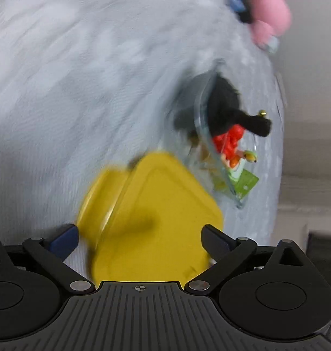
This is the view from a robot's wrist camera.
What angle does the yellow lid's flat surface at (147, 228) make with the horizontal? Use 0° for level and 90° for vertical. 3 degrees
